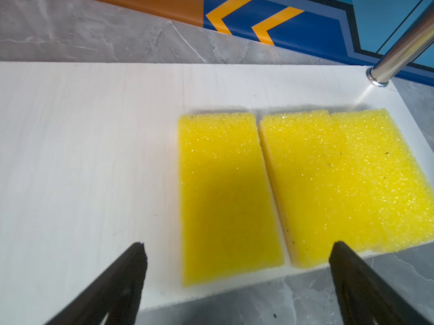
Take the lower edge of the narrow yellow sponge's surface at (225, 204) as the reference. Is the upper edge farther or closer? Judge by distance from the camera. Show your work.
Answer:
Normal (right, down, forward): (0.06, -0.34, -0.94)
Result: Farther
